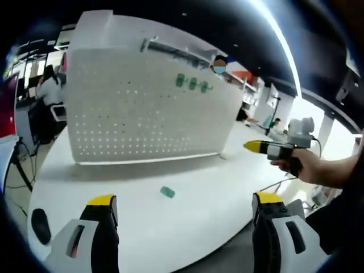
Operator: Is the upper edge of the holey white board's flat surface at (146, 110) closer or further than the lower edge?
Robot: closer
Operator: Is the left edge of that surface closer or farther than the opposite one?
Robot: closer
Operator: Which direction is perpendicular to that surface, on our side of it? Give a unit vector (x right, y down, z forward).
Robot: [0.47, 0.47, -0.75]
